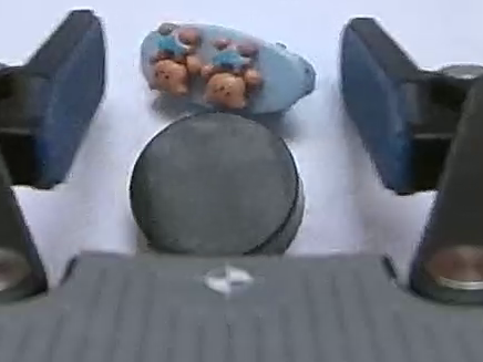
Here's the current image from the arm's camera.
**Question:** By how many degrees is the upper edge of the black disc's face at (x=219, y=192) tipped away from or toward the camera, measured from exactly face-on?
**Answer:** Away from the camera by 16°

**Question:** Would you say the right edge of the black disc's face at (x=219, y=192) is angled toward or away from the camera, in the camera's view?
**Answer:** Toward the camera

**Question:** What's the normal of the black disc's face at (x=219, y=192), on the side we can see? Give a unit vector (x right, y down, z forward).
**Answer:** x=-0.17, y=-0.28, z=-0.94

